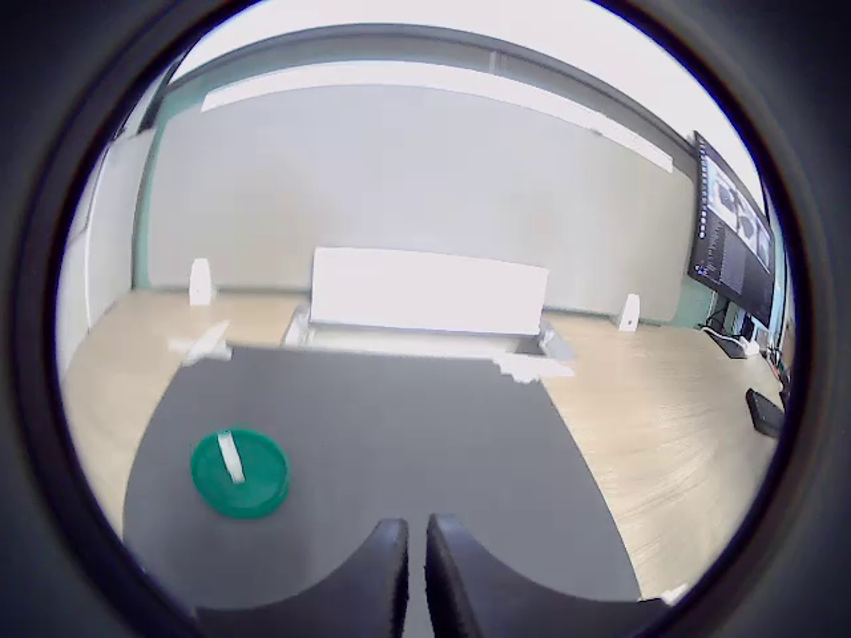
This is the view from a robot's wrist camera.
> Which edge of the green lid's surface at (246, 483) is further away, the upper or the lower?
the upper edge
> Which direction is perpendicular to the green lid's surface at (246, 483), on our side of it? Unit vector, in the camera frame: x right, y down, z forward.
(0.11, -0.90, -0.43)
